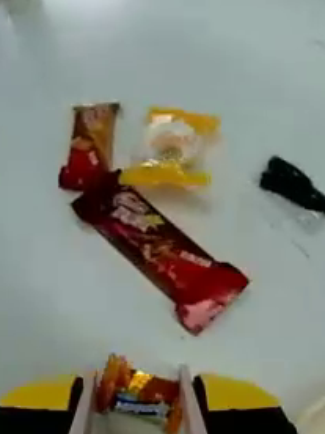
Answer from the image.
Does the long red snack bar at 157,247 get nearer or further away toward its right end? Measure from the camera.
nearer
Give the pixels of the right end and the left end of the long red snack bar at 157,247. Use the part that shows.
226,309 and 88,185
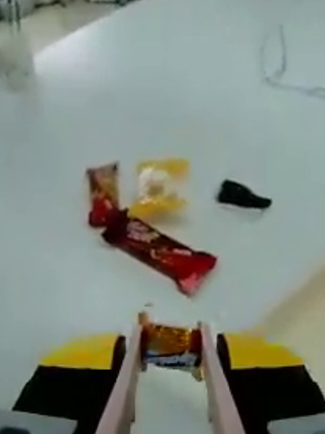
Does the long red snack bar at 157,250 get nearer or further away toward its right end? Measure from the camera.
nearer
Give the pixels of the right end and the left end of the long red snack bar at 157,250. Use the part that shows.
206,279 and 110,220
